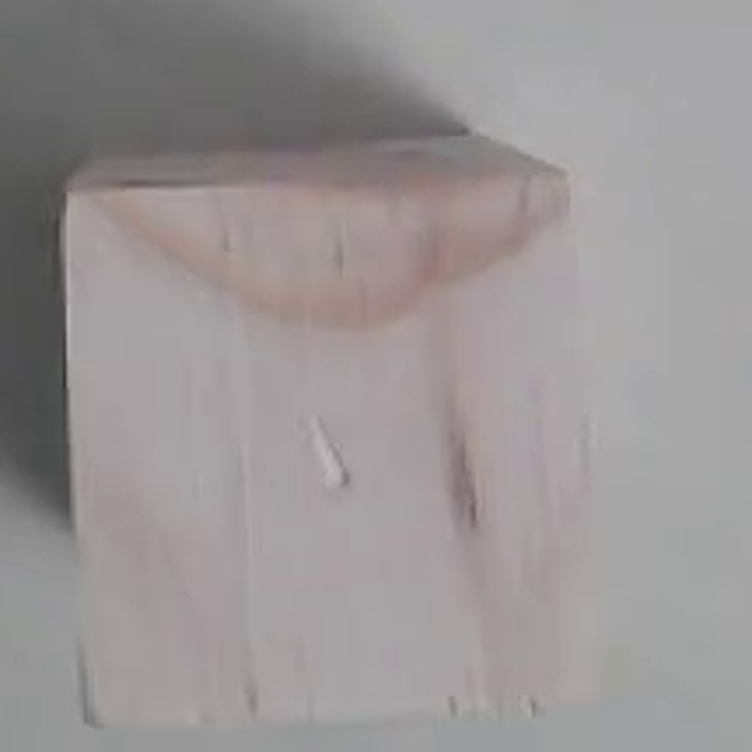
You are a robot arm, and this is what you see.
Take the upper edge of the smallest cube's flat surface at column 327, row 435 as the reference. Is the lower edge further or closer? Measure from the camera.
further
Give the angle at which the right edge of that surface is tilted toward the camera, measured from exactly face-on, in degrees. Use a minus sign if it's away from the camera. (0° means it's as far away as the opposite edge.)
-4
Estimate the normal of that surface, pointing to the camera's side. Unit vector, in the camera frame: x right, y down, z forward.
x=0.09, y=0.18, z=-0.98
